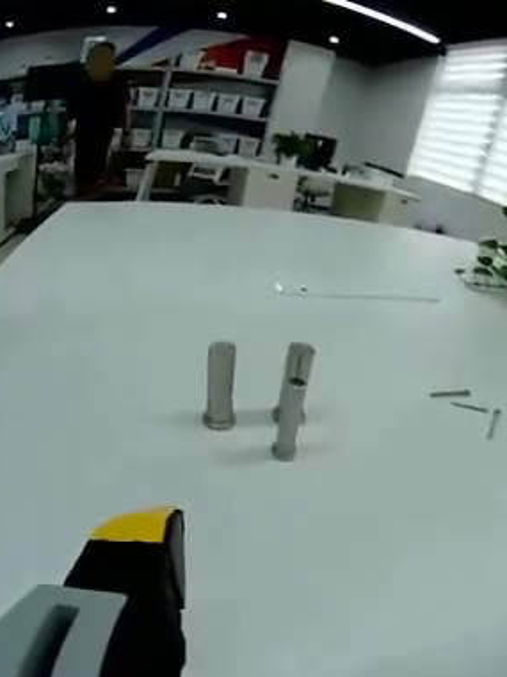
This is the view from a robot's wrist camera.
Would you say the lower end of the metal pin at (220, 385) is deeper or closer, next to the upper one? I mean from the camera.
deeper
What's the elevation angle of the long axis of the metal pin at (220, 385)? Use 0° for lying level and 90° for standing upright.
88°
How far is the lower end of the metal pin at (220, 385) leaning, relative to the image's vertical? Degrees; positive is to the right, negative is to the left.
-3
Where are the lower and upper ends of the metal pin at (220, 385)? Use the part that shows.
(218, 429) and (222, 341)
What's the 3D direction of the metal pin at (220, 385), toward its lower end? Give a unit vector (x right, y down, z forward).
(-0.10, 0.88, 0.46)
